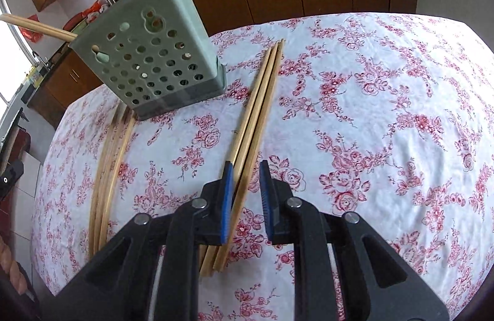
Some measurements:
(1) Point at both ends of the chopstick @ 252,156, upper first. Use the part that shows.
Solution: 282,39 and 218,271
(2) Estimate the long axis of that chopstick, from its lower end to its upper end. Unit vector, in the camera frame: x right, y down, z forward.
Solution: x=0.26, y=-0.91, z=0.34
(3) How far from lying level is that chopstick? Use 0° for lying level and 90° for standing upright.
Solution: 0 deg
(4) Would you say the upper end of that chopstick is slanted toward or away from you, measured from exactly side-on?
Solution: away
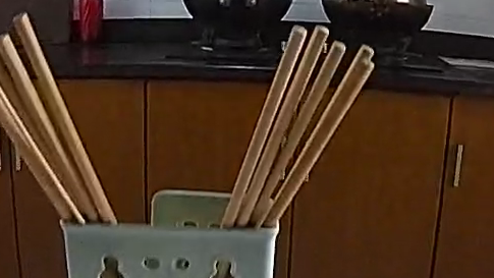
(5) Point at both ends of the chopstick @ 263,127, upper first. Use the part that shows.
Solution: 301,27 and 226,228
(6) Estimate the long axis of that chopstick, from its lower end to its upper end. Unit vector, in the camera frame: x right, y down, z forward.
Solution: x=0.28, y=-0.79, z=-0.55
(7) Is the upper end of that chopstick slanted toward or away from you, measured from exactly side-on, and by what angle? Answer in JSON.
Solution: {"direction": "toward", "degrees": 33}
